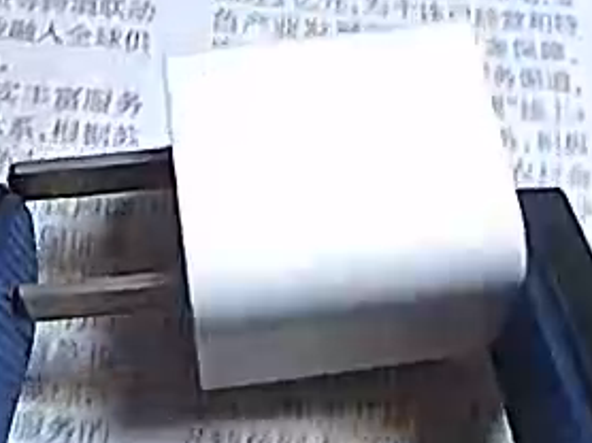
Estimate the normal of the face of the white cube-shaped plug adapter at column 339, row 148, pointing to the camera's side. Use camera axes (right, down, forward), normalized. (-0.01, -0.34, -0.94)
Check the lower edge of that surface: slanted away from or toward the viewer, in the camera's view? toward
